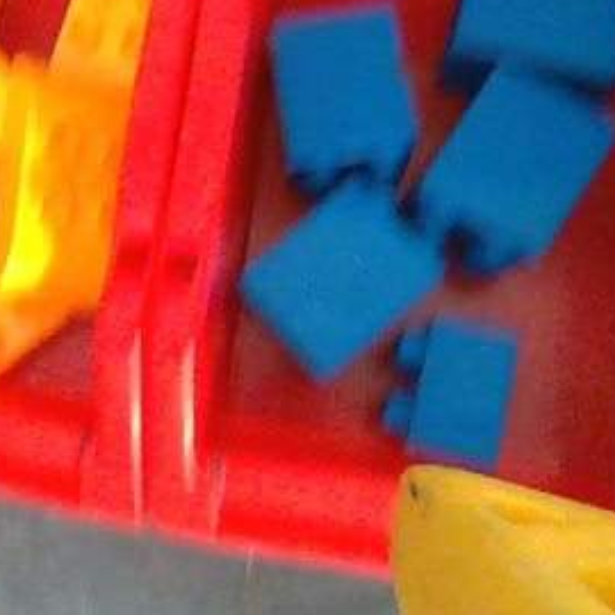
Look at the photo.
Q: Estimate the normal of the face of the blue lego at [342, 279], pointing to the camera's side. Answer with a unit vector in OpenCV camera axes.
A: x=0.08, y=-0.13, z=-0.99
